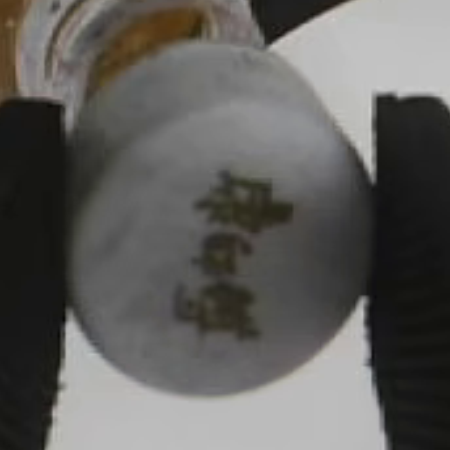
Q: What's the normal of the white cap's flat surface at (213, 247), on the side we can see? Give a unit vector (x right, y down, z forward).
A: (0.08, 0.42, -0.90)
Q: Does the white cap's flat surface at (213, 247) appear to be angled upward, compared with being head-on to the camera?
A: No.
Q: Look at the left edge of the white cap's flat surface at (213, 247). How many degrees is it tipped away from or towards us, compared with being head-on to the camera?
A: Towards us by 5 deg.
